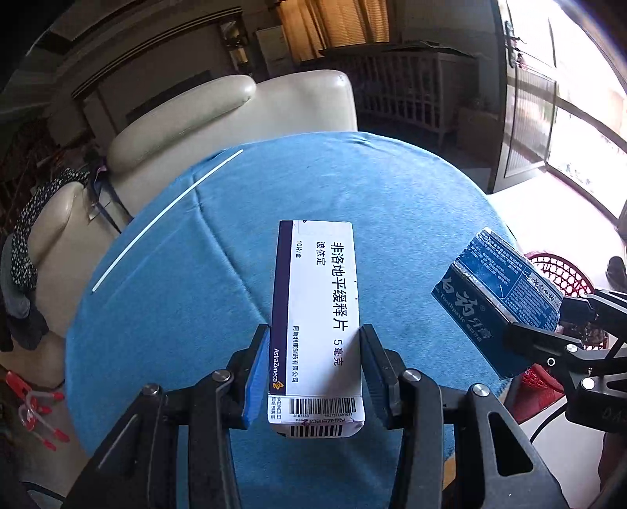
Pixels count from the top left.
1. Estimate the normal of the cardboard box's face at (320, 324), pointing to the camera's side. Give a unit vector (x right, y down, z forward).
x=0.08, y=-0.52, z=-0.85
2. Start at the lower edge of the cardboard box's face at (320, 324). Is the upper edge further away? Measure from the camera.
Yes
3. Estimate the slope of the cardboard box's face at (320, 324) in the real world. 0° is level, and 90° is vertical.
21°
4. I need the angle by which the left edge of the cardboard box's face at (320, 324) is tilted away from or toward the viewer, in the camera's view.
6° toward
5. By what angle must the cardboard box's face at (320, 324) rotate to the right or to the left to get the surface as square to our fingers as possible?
Turn it 5° left
